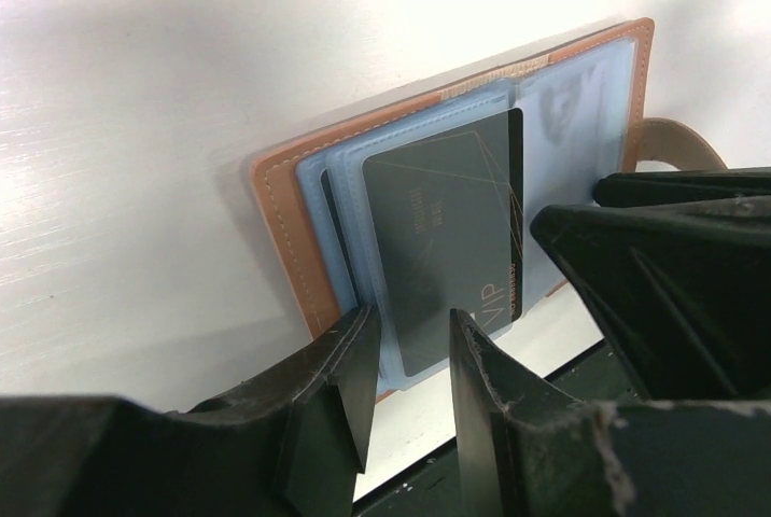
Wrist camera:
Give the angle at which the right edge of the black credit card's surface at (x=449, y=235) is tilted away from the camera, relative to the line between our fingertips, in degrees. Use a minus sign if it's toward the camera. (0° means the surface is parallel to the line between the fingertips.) 32
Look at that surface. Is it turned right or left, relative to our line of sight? right
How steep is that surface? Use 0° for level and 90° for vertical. 3 degrees
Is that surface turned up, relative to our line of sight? no
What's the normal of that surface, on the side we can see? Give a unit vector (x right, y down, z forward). [0.45, 0.42, -0.79]
